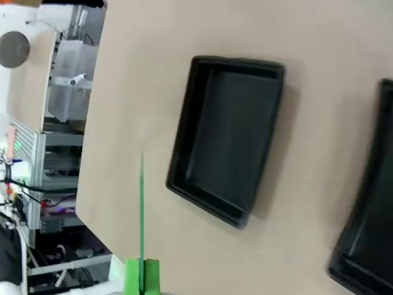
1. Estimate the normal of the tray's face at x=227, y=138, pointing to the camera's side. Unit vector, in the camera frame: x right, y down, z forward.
(-0.67, -0.07, -0.74)
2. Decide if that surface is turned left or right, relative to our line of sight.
left
